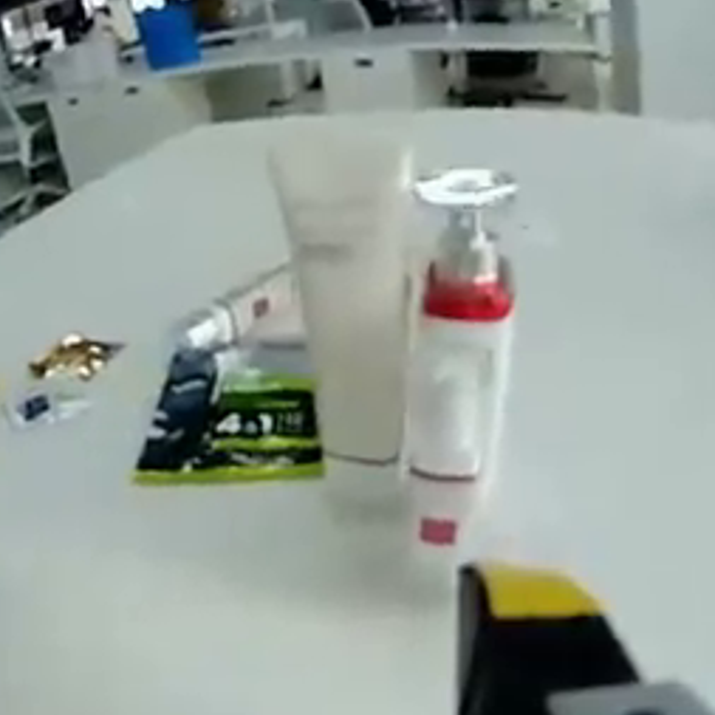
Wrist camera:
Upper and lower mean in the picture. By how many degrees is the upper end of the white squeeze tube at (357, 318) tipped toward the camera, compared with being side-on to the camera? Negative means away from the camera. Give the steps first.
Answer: Ends: upper (341, 129); lower (359, 508)
Axis, lower to upper (right, down, forward): x=-0.04, y=-0.85, z=-0.52
Result: 31
